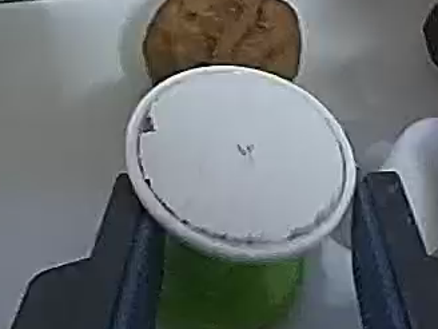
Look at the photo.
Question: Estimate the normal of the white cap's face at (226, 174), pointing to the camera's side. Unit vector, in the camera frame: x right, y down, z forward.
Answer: [0.09, -0.63, -0.77]

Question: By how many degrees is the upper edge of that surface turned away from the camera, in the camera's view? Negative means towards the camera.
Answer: 39

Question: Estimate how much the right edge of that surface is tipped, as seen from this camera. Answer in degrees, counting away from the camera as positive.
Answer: 7

